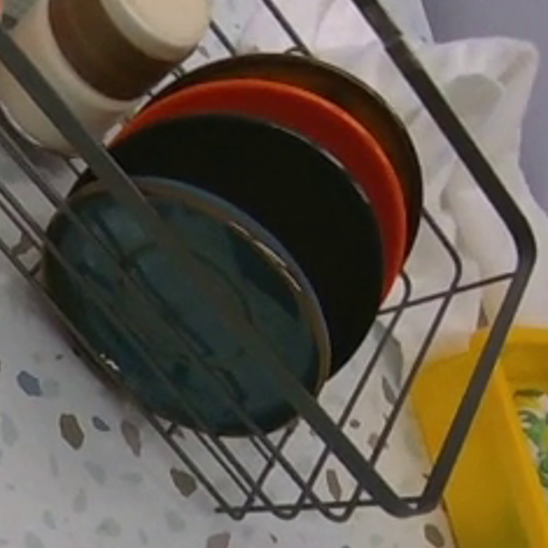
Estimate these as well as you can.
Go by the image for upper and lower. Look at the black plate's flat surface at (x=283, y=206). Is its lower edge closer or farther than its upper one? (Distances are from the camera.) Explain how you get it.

Normal (right, down, forward): (-0.15, 0.41, -0.90)
Result: farther

